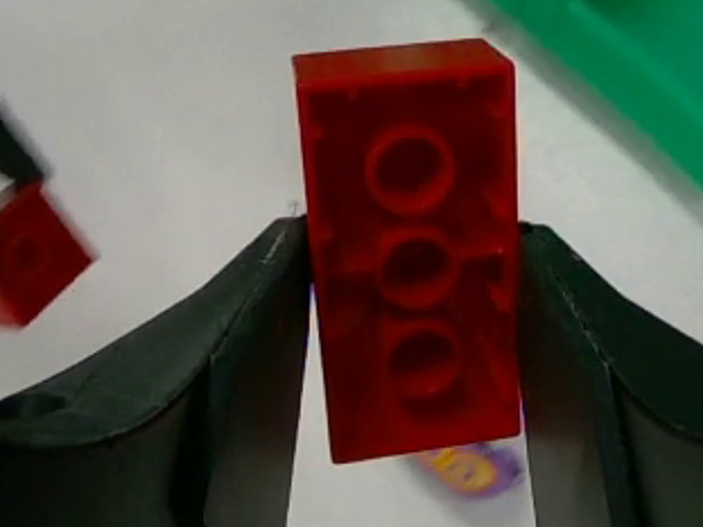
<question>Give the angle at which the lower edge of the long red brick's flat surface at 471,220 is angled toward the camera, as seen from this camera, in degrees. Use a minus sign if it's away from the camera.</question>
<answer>-21</answer>
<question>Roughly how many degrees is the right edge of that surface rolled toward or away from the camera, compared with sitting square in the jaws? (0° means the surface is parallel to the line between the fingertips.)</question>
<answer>away from the camera by 6°</answer>
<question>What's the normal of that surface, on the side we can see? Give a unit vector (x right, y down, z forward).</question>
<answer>x=0.02, y=0.39, z=-0.92</answer>
